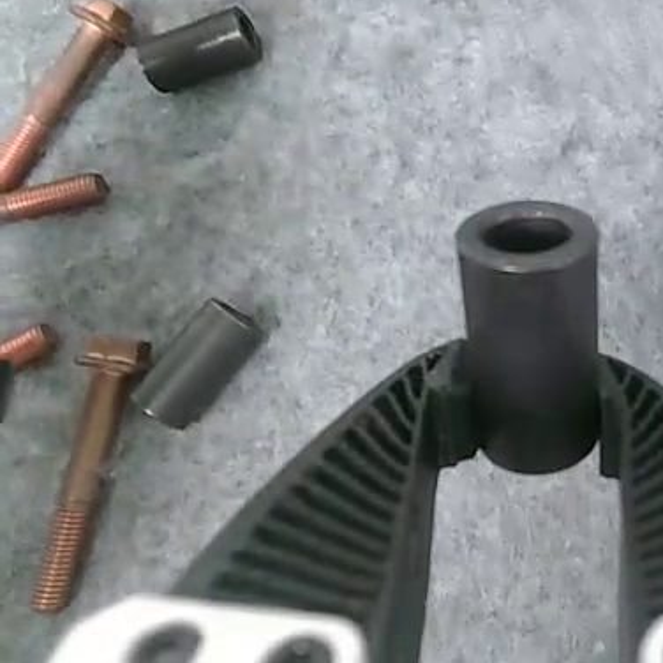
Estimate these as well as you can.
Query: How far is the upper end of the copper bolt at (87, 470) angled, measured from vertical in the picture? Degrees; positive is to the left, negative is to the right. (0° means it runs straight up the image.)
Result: -14
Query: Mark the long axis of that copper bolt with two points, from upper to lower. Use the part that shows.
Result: (122, 338) and (52, 613)
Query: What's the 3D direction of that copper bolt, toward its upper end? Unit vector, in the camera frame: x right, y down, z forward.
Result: x=0.20, y=-0.98, z=0.02
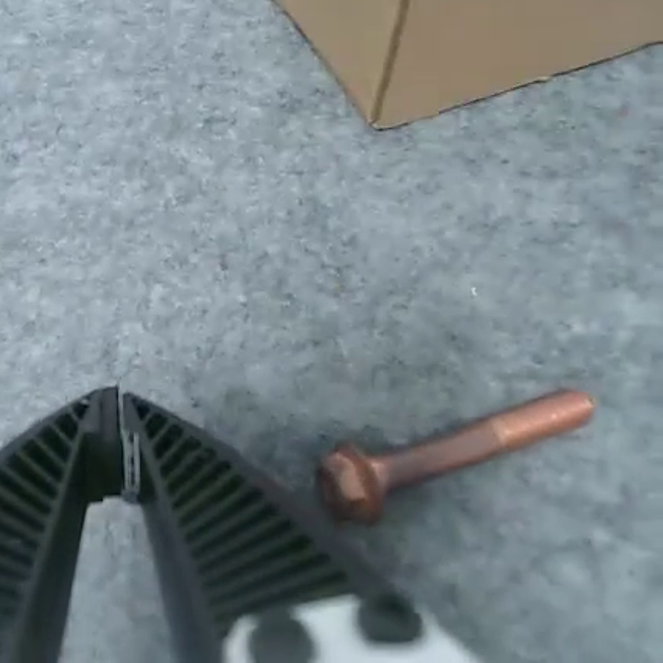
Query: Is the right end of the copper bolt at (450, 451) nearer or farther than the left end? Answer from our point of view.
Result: Farther
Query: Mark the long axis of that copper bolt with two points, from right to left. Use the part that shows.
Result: (593, 401) and (321, 495)
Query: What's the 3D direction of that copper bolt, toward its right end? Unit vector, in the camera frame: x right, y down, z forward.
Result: x=0.86, y=-0.26, z=0.44
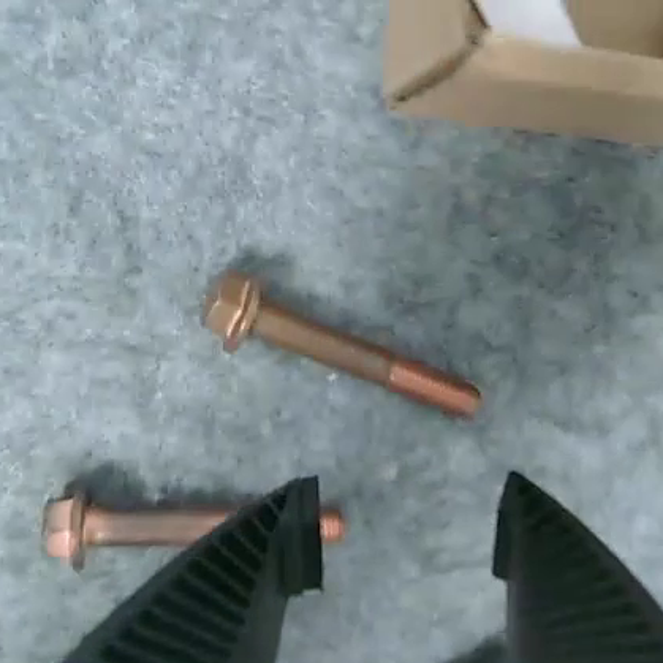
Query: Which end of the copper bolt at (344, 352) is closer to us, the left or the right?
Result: Left
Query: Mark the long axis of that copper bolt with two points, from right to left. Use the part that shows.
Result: (479, 404) and (207, 299)
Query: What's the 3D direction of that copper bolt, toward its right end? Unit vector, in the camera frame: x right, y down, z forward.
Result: x=0.89, y=0.35, z=0.31
